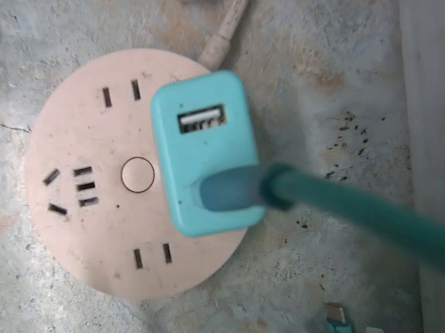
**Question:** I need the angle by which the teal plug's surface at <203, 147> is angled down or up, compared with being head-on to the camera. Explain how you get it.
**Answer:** Normal (right, down, forward): [0.15, -0.07, -0.99]
Result: Up by 8°.

